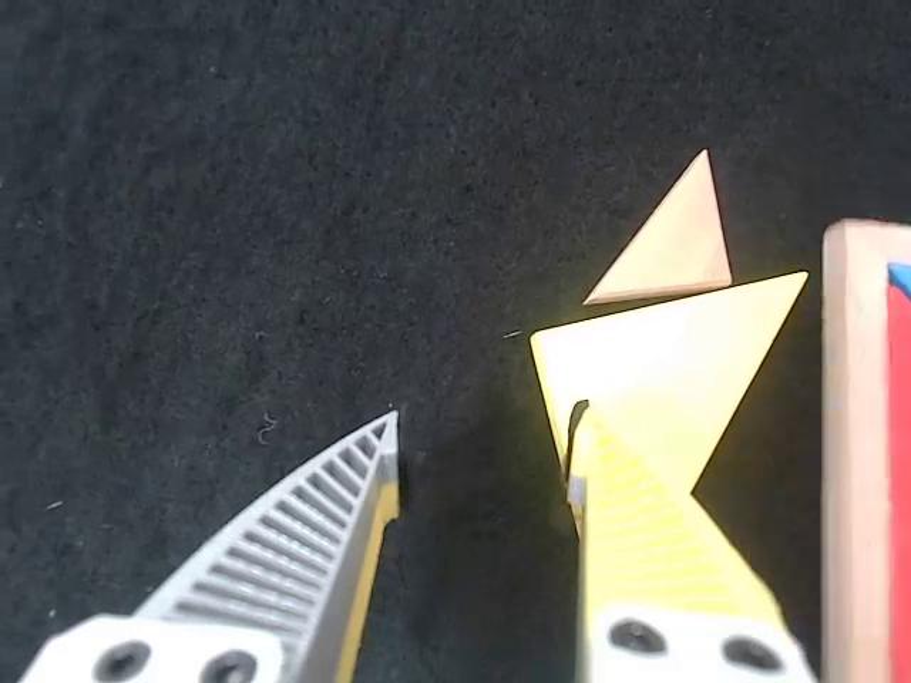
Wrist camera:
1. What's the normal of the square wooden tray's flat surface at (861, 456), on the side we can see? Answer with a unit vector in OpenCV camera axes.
(-0.03, -0.15, -0.99)
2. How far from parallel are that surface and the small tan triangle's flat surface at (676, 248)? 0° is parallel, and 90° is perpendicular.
6 deg
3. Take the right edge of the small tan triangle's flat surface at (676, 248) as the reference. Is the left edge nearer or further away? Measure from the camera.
nearer
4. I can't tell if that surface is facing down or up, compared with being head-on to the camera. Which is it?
up
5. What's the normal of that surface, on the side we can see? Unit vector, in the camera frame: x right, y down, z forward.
(0.08, -0.14, -0.99)
